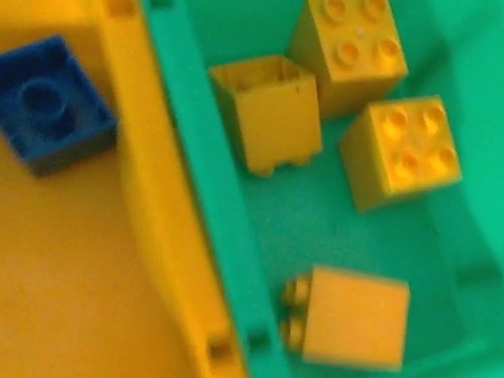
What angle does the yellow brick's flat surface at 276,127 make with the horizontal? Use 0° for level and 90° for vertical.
41°.

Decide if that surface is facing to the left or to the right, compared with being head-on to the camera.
To the right.

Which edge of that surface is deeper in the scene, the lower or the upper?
The lower edge.

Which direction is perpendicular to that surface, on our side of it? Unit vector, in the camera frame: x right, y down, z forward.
[0.34, 0.41, -0.84]

